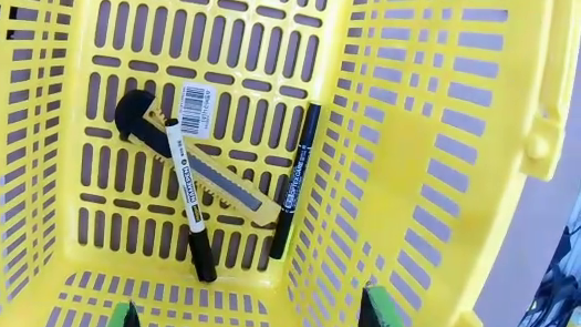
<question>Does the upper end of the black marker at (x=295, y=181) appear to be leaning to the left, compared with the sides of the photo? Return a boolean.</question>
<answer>false</answer>
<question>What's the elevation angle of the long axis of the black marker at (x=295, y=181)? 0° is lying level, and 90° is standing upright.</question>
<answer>0 deg</answer>
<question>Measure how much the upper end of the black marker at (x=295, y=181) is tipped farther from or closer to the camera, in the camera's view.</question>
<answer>closer to the camera by 17 deg</answer>
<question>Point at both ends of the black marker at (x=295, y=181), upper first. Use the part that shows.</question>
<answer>(x=315, y=104) and (x=274, y=258)</answer>
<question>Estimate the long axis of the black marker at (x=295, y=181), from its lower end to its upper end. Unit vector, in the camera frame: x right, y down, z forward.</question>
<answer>(0.24, -0.94, -0.24)</answer>
